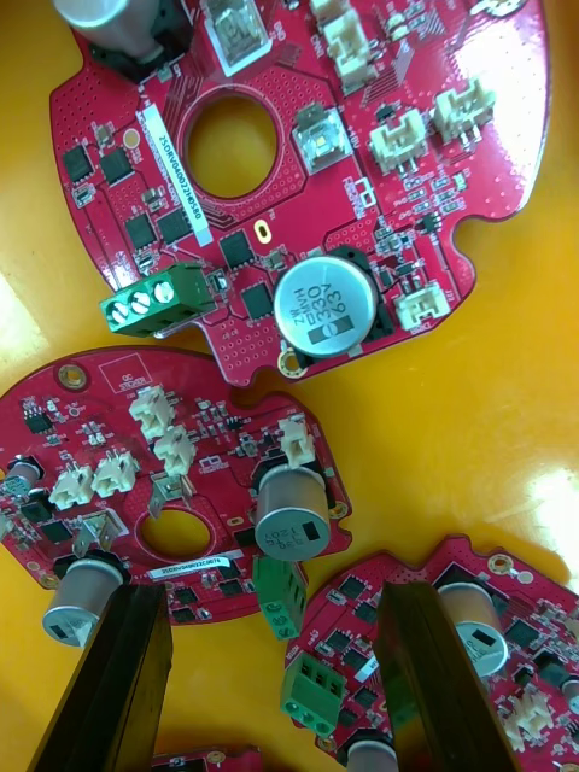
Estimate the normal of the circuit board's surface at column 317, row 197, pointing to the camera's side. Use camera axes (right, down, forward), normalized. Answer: (-0.23, 0.23, -0.95)
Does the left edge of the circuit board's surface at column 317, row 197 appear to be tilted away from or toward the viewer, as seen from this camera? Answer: Away
